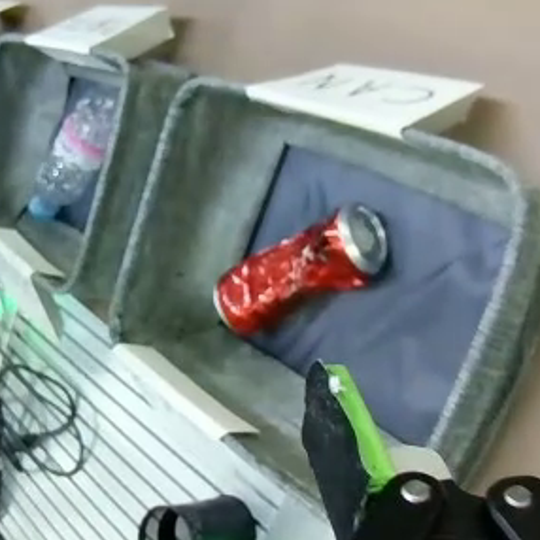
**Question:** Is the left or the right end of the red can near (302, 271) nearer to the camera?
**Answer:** right

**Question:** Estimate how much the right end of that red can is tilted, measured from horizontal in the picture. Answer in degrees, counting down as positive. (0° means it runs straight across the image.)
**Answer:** -24

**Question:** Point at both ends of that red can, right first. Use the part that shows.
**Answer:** (388, 232) and (215, 309)

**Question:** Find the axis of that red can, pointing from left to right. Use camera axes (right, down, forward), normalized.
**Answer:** x=0.80, y=-0.36, z=-0.48

